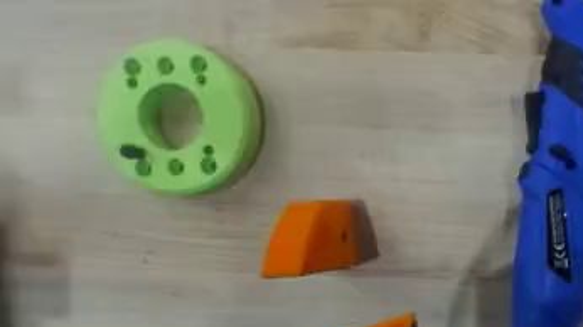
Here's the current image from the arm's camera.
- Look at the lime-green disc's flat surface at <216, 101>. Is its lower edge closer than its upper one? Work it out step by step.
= Normal (right, down, forward): [-0.38, -0.09, -0.92]
Result: Yes
